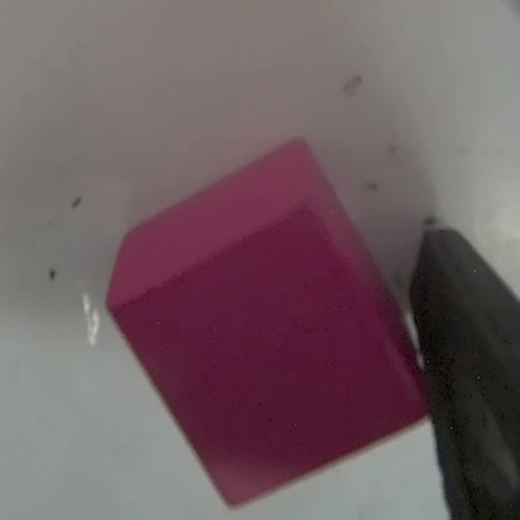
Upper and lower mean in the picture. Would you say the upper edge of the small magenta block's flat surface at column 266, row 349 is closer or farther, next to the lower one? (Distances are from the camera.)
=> Closer
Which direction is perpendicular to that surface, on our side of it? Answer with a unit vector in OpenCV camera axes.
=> (0.02, 0.52, -0.85)
